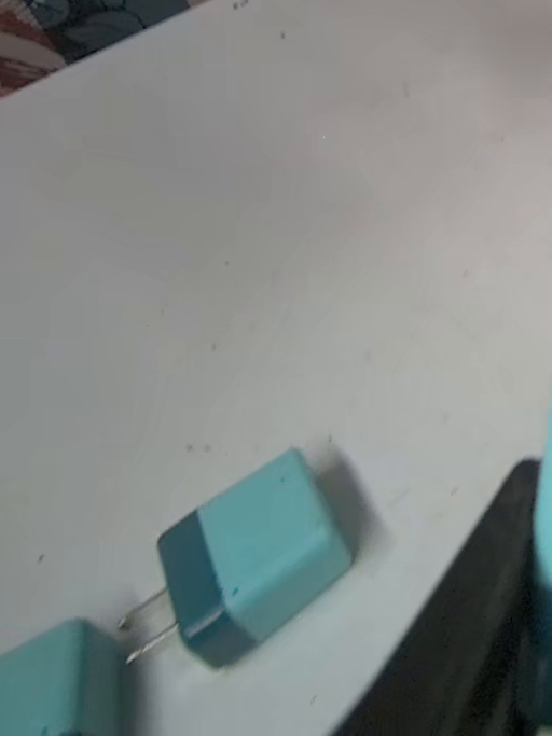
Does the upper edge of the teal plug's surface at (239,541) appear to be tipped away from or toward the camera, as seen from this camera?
away
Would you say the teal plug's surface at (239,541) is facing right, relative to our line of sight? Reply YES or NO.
NO
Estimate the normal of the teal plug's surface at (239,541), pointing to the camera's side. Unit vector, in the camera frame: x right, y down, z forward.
x=-0.36, y=-0.55, z=-0.75
